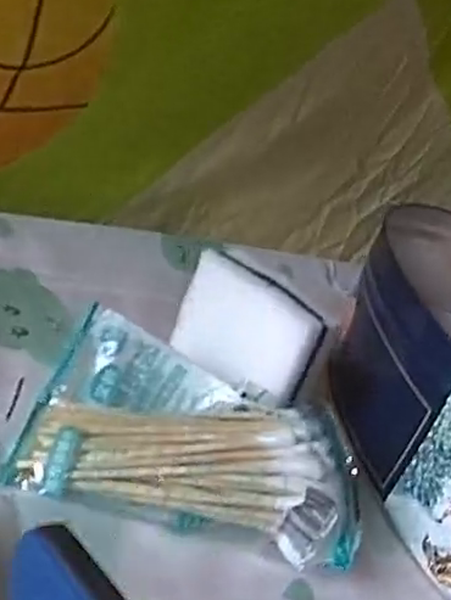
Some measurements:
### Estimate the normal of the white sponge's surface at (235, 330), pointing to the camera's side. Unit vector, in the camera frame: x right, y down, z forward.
[-0.53, 0.02, -0.85]

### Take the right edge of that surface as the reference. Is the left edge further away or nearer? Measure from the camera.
Further away.

